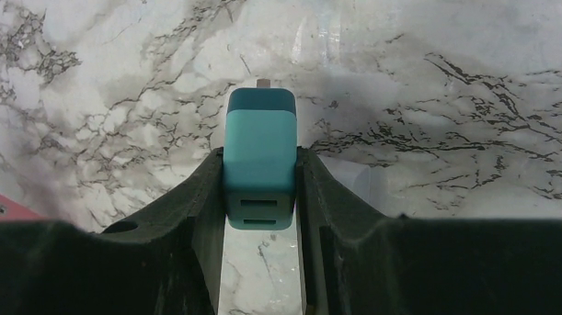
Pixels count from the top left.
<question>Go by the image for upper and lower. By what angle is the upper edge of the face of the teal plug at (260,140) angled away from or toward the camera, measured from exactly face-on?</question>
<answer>away by 32 degrees</answer>
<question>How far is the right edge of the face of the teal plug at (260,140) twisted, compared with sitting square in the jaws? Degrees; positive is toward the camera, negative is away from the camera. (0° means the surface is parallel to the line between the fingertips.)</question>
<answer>-2</answer>
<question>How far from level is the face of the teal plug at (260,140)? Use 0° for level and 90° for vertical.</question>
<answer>56 degrees</answer>
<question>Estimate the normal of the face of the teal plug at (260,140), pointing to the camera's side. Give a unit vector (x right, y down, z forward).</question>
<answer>[0.01, -0.48, -0.88]</answer>
